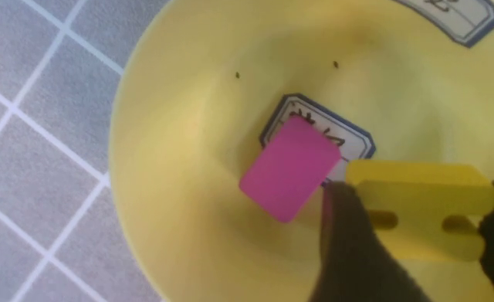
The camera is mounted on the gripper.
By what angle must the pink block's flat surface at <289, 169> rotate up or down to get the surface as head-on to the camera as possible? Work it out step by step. Normal (right, down, forward): [-0.13, 0.08, -0.99]
Result: turn it 7 degrees up
